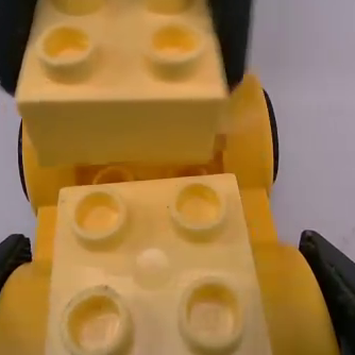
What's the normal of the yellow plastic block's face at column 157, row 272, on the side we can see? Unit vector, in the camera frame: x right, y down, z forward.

[-0.01, -0.48, -0.87]

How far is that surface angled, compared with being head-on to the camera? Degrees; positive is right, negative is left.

-3

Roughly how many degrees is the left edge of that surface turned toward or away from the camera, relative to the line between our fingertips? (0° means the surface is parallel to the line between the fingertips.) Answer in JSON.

{"direction": "away", "degrees": 2}

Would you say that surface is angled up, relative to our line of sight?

yes

